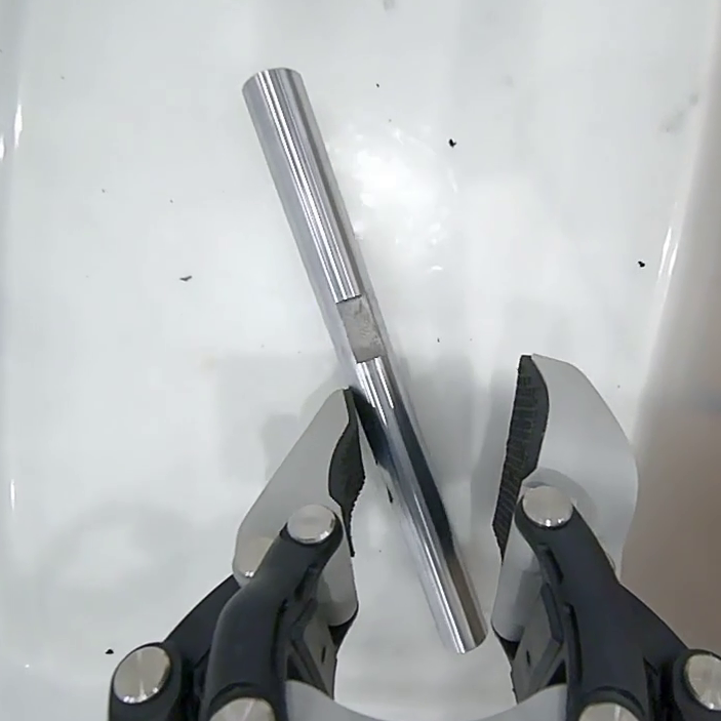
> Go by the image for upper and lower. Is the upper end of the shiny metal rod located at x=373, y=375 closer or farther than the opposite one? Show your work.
Ends: upper x=264, y=70; lower x=468, y=650
Axis, lower to upper (right, down, forward): x=-0.32, y=-0.94, z=-0.09
Result: closer
